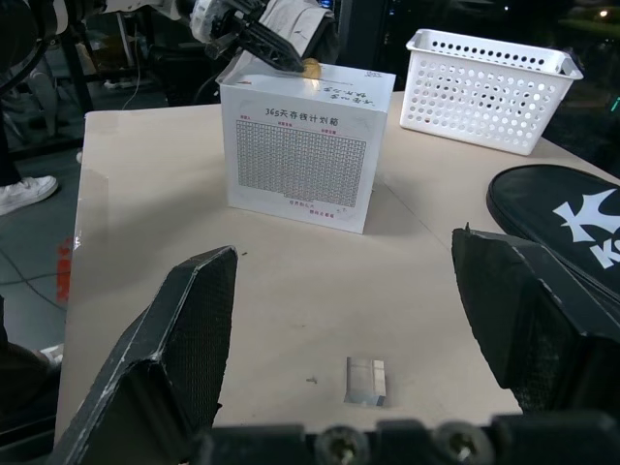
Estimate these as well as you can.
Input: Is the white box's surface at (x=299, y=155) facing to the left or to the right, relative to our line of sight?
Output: Left
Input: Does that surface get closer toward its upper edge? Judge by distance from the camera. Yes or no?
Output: Yes
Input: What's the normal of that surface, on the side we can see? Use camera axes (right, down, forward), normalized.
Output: [-0.33, 0.50, -0.80]
